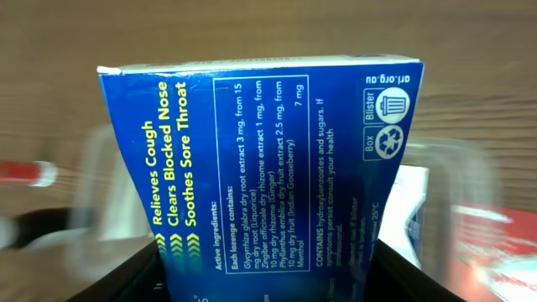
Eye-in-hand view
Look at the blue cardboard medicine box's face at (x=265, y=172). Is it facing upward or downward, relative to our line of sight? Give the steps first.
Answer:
Normal (right, down, forward): x=0.01, y=0.28, z=-0.96
Result: down
